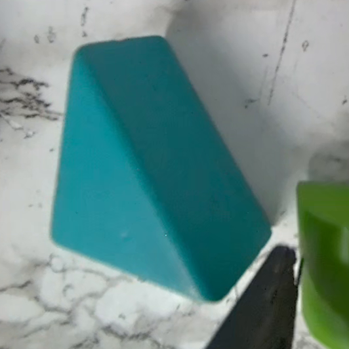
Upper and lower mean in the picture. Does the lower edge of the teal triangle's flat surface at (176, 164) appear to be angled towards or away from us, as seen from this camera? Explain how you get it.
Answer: Normal (right, down, forward): x=0.64, y=-0.38, z=-0.67
Result: towards
